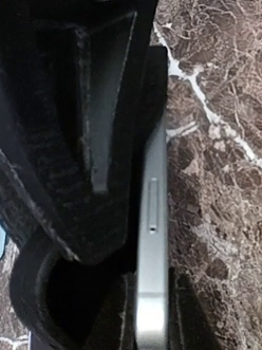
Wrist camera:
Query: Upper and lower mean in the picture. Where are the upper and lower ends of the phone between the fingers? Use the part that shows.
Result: x=155, y=119 and x=150, y=349
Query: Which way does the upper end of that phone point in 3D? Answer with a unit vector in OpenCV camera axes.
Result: (0.06, -0.74, 0.67)
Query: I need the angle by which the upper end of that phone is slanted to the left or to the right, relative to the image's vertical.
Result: 1 degree right.
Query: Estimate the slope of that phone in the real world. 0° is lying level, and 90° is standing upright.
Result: 21 degrees.
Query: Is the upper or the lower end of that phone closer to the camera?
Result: Lower.
